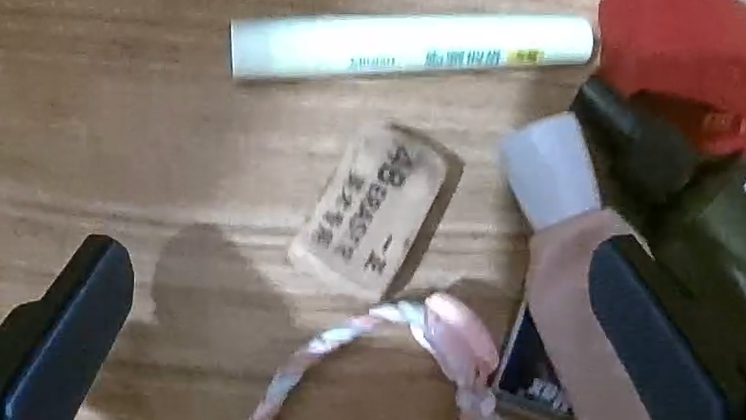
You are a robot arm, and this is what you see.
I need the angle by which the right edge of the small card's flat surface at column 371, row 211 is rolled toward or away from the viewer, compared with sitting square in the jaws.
away by 8°

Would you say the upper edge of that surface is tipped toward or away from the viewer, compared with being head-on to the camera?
away

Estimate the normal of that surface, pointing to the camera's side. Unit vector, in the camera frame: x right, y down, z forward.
x=0.17, y=-0.35, z=-0.92

